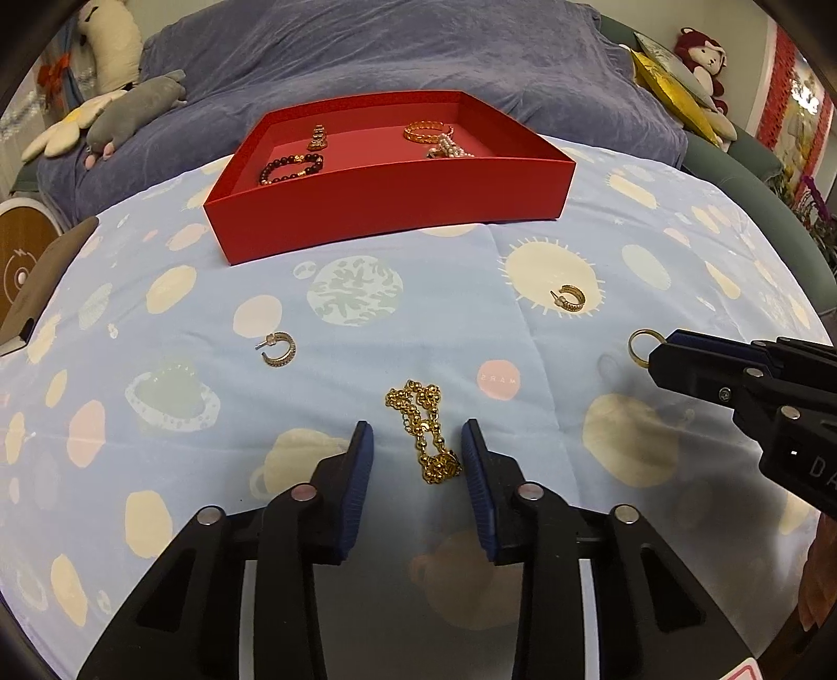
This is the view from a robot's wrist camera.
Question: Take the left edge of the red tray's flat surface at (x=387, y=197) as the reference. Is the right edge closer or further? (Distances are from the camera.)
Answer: further

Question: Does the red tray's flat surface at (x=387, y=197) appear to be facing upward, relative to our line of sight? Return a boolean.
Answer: false

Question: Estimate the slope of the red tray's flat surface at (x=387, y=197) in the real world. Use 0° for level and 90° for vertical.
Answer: 89°

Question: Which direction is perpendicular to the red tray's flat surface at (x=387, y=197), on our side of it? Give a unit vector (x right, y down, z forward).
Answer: x=0.23, y=0.80, z=-0.55

